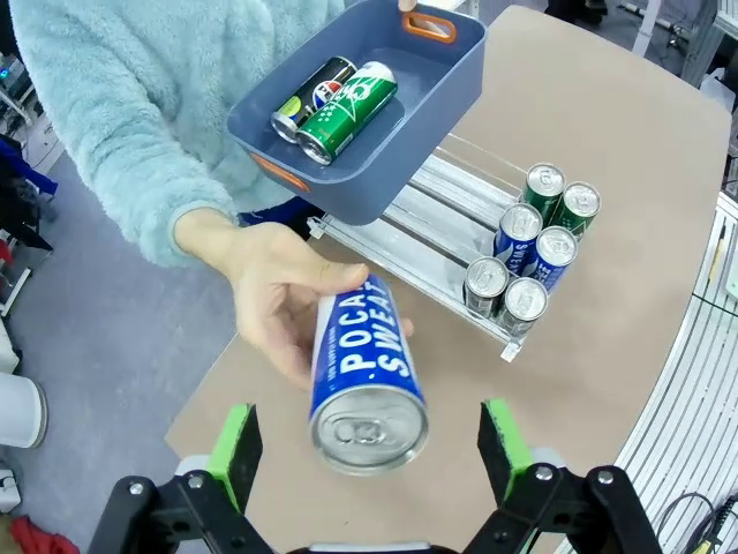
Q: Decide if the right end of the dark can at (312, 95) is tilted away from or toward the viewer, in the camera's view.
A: away
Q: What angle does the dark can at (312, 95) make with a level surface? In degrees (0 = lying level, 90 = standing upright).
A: 1°
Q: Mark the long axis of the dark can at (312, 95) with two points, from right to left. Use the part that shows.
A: (349, 59) and (276, 131)
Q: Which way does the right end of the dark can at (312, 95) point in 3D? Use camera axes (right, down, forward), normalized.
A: (0.62, -0.78, 0.13)
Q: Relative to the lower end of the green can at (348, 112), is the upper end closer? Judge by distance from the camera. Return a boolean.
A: false
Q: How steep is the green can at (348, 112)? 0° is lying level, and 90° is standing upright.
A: 1°
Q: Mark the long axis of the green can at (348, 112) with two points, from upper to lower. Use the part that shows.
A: (391, 70) and (307, 154)
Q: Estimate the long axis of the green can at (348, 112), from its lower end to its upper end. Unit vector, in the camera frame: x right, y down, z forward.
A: (0.61, -0.77, 0.18)
